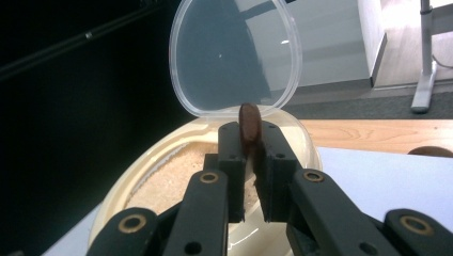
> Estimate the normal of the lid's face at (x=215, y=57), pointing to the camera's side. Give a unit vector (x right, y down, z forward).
x=-0.69, y=0.26, z=-0.68
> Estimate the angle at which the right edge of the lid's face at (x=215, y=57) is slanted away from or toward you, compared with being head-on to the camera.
toward by 46°
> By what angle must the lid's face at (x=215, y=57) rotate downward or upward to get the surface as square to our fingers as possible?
turn it up by 3°
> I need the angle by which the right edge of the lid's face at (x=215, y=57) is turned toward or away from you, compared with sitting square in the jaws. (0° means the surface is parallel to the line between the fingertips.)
toward by 44°
